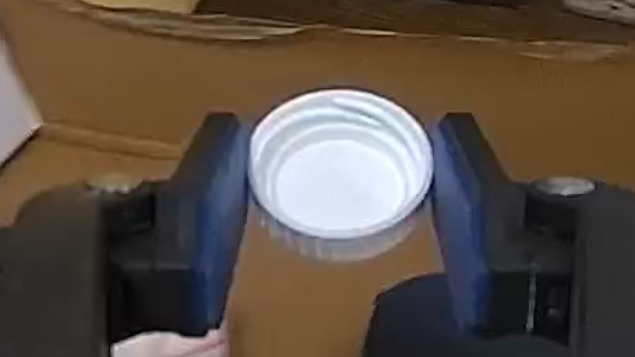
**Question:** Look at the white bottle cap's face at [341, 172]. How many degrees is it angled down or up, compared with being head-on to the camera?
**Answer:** 27 degrees up

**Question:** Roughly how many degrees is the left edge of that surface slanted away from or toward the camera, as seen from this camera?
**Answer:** 2 degrees toward

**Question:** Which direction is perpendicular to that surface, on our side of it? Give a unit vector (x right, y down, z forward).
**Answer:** [0.02, -0.45, -0.89]

